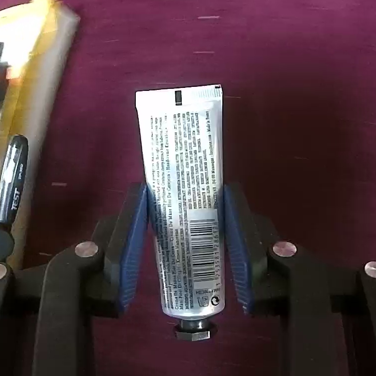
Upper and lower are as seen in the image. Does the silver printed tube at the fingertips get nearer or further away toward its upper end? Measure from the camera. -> Nearer.
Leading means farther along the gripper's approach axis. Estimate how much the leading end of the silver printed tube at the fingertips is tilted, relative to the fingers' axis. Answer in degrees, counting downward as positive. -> -68
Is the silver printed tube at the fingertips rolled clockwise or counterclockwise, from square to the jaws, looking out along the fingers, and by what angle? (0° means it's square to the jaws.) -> Counterclockwise by 6 degrees.
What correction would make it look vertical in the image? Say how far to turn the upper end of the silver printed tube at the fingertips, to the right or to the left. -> Turn it to the right by 5 degrees.
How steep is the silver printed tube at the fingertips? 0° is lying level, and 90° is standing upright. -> 13 degrees.
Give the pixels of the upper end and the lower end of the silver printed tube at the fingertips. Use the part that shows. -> (173, 87) and (196, 322)
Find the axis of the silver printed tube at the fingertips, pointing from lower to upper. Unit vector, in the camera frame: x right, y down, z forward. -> (-0.09, -0.99, -0.12)
